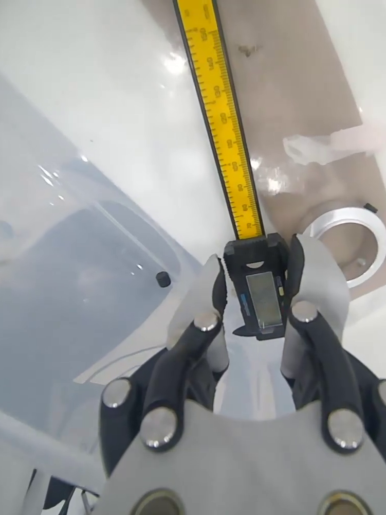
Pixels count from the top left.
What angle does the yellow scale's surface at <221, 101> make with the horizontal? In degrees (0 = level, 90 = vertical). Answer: 1°
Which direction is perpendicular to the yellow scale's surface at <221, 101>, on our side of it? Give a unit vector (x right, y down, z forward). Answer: [-0.18, 0.46, -0.87]
